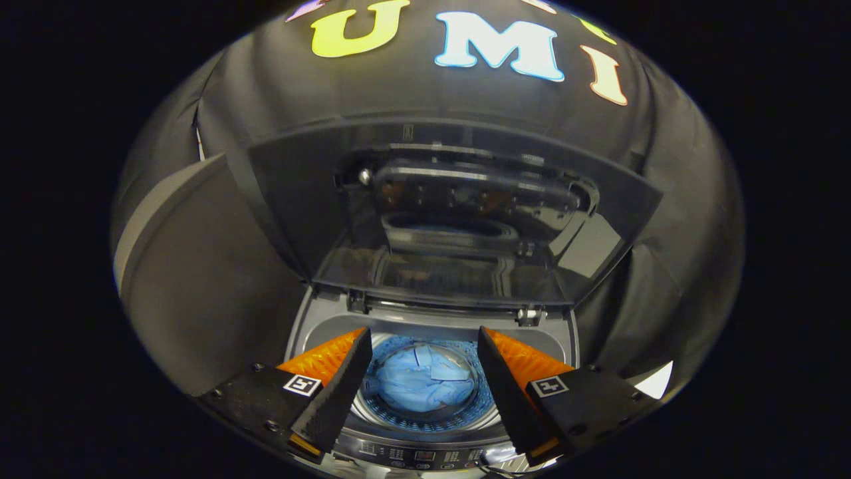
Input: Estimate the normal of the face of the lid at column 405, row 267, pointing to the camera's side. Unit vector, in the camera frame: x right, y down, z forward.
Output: x=-0.13, y=0.66, z=-0.74
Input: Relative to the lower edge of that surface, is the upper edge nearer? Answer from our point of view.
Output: Yes
